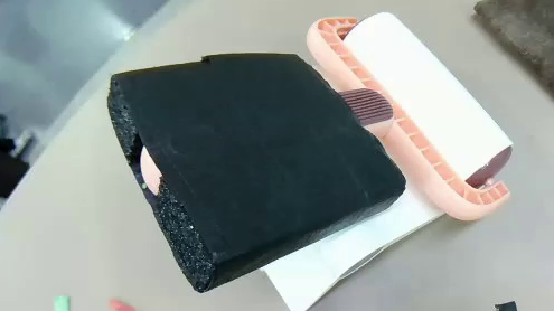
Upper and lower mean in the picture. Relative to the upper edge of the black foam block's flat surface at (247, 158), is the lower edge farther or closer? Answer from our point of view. closer
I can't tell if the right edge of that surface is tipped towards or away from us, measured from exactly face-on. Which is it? away
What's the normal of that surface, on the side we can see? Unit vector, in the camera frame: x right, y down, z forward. [0.33, -0.63, -0.70]
